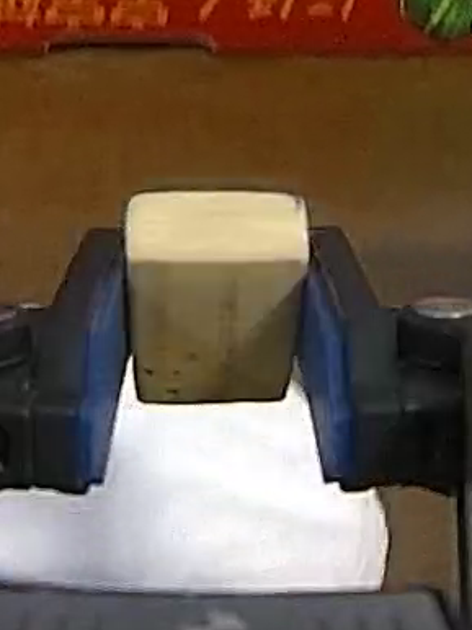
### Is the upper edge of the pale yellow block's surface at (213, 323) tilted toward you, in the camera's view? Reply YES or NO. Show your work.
Normal (right, down, forward): x=0.03, y=0.54, z=-0.84
Result: YES

